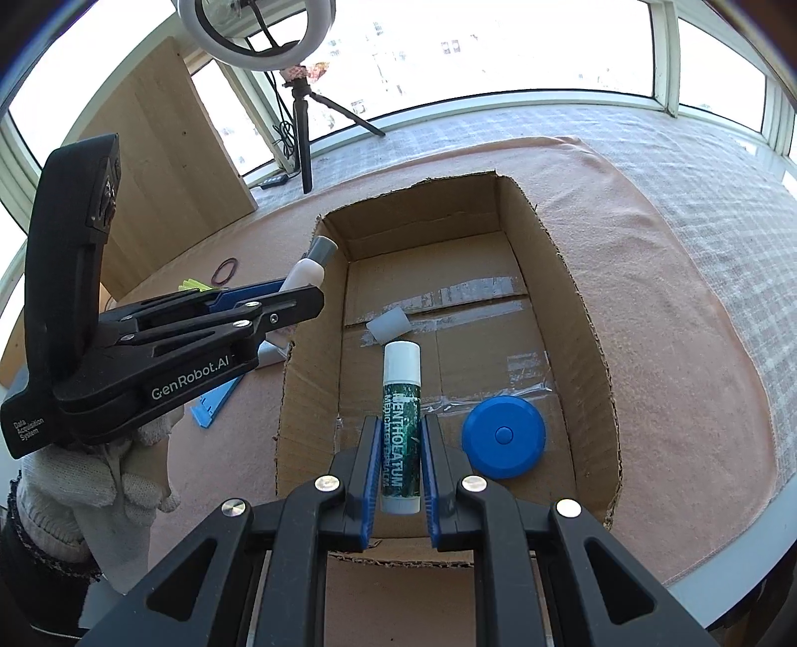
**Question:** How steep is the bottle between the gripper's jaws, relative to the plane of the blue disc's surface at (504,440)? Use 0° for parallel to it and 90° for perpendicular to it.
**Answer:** 7 deg

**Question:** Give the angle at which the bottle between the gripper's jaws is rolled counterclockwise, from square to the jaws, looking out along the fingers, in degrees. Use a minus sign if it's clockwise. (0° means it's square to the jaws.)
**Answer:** -1

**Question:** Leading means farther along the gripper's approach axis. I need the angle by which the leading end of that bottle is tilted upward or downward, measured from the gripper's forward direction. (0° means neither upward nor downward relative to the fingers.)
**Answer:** upward by 54 deg

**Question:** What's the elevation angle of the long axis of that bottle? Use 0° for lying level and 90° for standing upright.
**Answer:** 8 deg

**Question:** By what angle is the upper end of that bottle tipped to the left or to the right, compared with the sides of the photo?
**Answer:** to the right by 1 deg

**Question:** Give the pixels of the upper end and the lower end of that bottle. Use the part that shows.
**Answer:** (402,341) and (400,514)

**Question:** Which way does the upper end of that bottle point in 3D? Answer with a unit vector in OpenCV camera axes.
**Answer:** (0.01, -0.90, 0.43)

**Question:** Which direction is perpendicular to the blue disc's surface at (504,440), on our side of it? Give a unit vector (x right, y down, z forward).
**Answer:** (-0.30, -0.52, -0.80)

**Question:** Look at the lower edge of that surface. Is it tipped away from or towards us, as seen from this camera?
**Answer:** towards us

